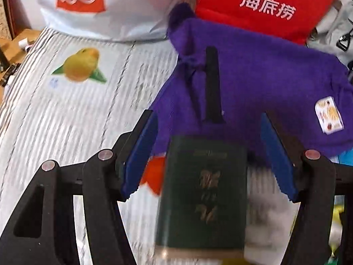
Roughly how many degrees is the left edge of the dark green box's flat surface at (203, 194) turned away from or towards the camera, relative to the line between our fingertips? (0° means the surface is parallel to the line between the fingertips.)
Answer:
13° towards.
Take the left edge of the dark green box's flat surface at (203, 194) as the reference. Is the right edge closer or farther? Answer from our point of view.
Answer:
Farther.
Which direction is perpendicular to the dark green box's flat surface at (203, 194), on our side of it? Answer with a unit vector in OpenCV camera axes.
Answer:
[0.10, -0.34, -0.93]
